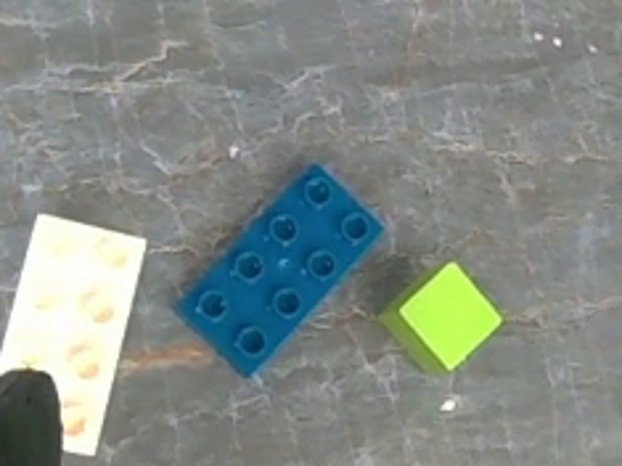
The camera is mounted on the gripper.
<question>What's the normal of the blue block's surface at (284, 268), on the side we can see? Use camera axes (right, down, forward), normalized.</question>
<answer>[0.19, -0.12, -0.97]</answer>
